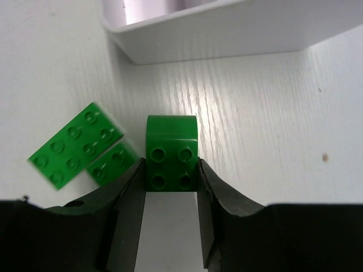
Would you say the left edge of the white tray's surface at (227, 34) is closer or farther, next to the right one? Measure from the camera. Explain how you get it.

Normal (right, down, forward): (0.10, 0.99, 0.12)
Result: Closer.

